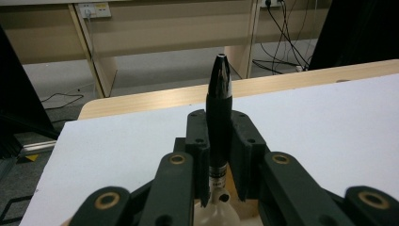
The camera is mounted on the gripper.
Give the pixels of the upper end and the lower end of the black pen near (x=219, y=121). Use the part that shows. (x=221, y=54) and (x=217, y=191)
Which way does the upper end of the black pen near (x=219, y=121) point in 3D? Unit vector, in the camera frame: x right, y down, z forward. (-0.01, -0.95, -0.32)
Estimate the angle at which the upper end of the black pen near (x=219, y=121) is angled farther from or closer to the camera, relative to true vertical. farther by 17 degrees
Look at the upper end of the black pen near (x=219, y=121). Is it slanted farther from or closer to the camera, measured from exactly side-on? closer
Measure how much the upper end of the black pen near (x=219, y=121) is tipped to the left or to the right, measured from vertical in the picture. right by 1 degree
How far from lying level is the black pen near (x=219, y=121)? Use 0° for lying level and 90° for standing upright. 73 degrees
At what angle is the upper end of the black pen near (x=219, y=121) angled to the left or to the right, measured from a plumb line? left by 2 degrees
